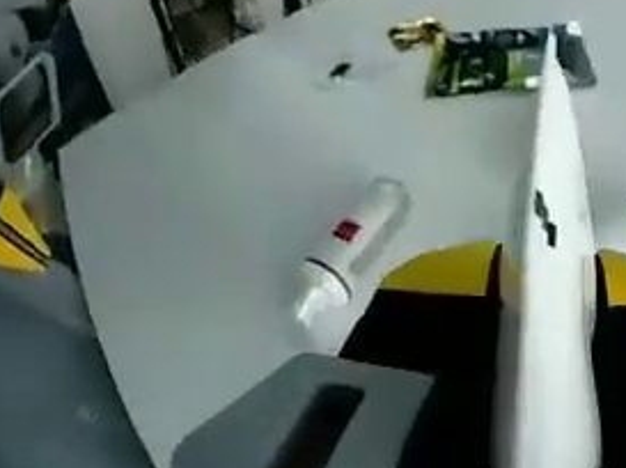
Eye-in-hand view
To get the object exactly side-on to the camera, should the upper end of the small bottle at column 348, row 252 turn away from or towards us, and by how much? turn it 18 deg towards us
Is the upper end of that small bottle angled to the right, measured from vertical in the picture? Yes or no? yes
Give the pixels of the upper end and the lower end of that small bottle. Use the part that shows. column 400, row 182 and column 298, row 321
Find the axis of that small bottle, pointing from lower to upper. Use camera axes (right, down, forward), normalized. (0.61, -0.74, 0.28)
